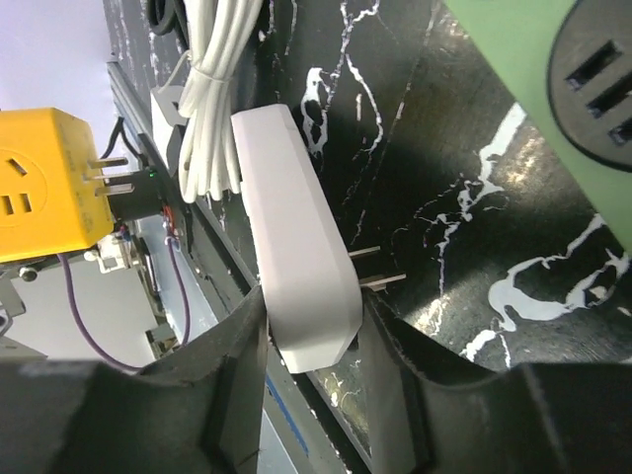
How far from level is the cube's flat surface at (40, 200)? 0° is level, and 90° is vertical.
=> 74°
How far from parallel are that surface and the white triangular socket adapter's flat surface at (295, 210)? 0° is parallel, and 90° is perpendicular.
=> 53°
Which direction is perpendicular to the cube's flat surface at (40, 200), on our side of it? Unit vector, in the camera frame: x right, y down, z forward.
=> x=0.29, y=0.18, z=-0.94
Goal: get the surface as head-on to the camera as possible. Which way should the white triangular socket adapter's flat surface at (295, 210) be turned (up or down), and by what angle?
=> turn it down by 44°
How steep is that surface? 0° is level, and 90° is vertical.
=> 77°
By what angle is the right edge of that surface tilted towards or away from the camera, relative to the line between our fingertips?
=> towards by 1°
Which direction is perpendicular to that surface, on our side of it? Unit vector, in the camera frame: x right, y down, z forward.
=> x=-0.03, y=-0.64, z=-0.77
